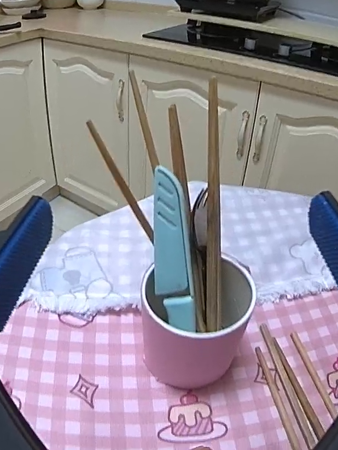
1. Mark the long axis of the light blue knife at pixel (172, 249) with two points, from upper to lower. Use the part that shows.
(165, 165) and (180, 333)
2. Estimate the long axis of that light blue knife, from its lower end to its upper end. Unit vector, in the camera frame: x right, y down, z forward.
[-0.08, -0.96, -0.28]
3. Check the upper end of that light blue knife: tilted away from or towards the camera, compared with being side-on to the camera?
Towards the camera
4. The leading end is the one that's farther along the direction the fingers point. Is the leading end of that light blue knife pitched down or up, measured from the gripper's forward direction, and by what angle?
71° up
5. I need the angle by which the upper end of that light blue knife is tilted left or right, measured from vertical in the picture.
5° left
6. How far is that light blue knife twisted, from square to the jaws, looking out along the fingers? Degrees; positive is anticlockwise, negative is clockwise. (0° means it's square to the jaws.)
5
